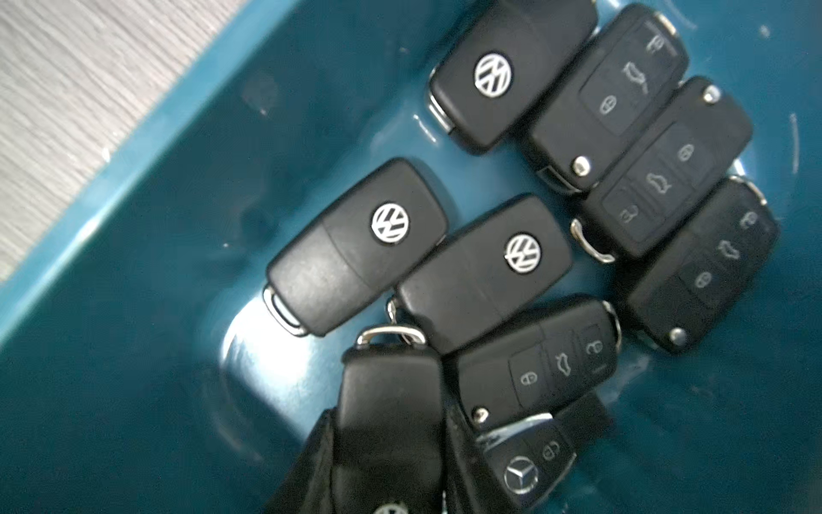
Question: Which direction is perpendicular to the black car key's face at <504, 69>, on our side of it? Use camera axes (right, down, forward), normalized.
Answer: x=0.09, y=0.12, z=-0.99

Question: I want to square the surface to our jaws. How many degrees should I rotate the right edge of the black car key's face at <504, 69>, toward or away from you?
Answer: turn it 3 deg toward me

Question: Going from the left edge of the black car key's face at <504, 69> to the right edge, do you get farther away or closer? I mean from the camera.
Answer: farther away

